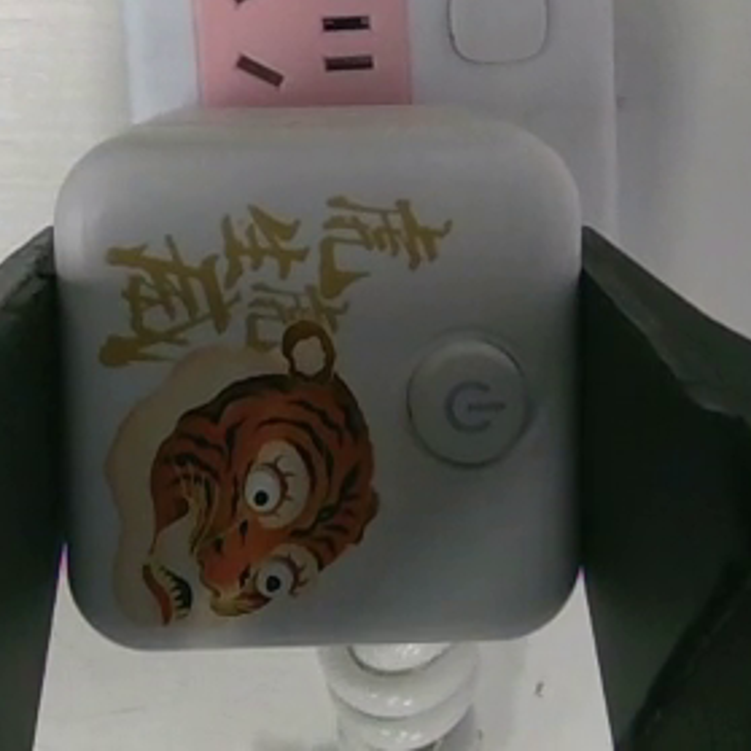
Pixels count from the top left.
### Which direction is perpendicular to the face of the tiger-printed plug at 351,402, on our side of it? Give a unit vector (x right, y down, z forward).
x=0.10, y=0.29, z=-0.95

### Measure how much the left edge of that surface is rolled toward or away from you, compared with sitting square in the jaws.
4° toward me

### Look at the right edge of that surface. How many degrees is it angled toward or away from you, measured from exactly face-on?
5° away from me

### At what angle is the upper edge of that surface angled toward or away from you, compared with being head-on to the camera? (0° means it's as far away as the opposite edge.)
18° toward me

